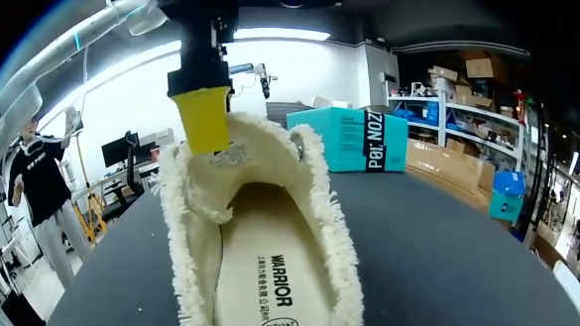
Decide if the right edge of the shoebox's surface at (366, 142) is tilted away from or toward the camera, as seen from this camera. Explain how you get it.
Normal (right, down, forward): [0.28, 0.18, -0.94]
Result: away from the camera

